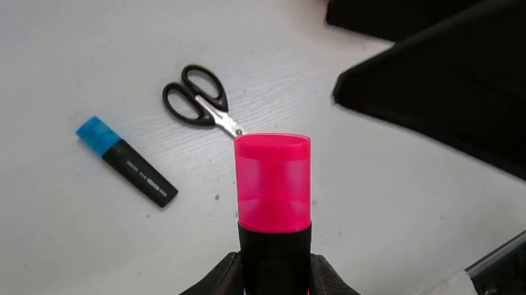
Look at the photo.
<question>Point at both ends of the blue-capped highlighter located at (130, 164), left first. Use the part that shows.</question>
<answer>(85, 123) and (170, 200)</answer>
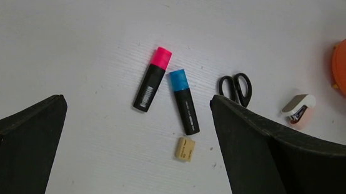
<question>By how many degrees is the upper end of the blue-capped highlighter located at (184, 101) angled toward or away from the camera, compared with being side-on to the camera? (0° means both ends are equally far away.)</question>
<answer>toward the camera by 4°</answer>
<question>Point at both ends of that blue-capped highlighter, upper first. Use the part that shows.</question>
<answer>(176, 70) and (193, 134)</answer>
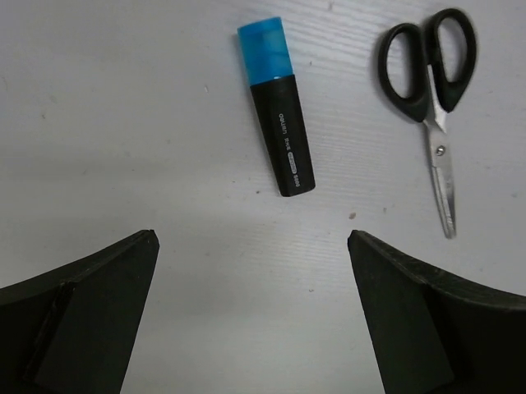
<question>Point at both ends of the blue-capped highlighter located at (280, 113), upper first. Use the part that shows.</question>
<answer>(258, 21) and (299, 194)</answer>
